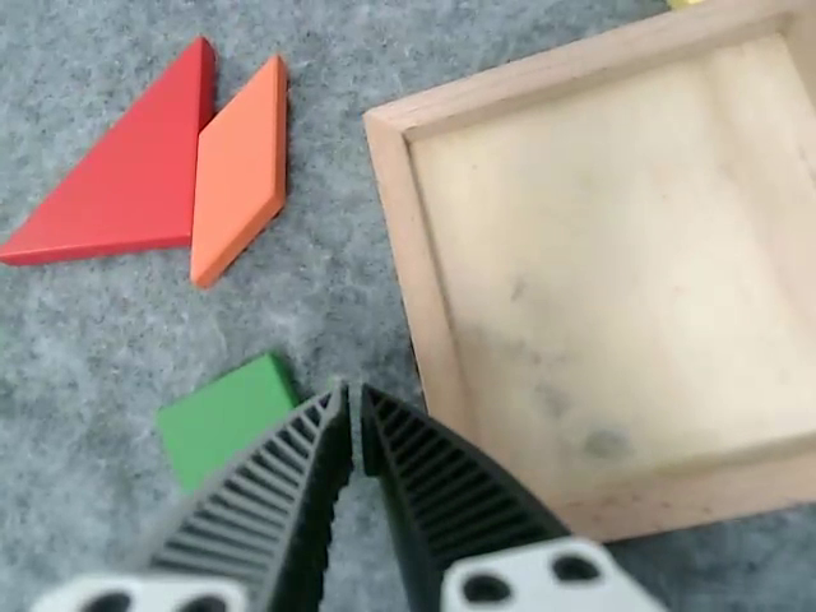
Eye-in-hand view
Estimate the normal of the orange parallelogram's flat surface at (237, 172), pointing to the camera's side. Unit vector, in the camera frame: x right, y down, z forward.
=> (-0.27, -0.25, -0.93)
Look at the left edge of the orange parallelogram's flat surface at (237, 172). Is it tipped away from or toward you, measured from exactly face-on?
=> Away from me.
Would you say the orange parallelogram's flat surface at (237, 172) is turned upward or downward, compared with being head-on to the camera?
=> Upward.
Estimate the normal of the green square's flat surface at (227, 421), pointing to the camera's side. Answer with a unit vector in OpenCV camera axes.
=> (-0.19, -0.22, -0.96)
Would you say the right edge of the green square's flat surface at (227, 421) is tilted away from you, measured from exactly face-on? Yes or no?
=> No.
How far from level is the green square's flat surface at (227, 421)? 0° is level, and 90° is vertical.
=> 1°.
